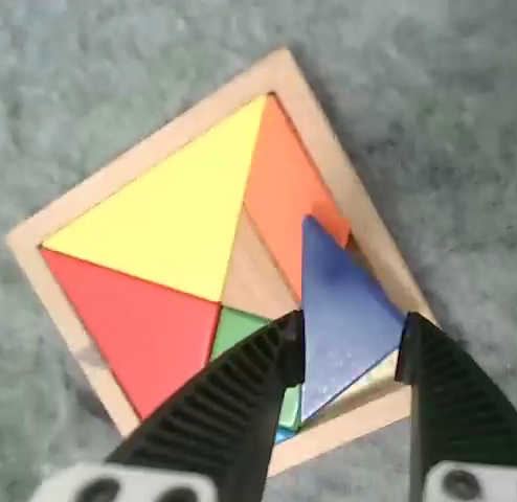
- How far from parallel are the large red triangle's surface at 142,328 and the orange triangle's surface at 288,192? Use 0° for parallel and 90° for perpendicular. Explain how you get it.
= Normal (right, down, forward): (-0.36, 0.14, -0.92)
Other normal: (-0.32, 0.13, -0.94)
Result: 3°
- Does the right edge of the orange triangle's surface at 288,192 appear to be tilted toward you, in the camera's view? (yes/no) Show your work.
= Normal (right, down, forward): (-0.32, 0.13, -0.94)
Result: Yes
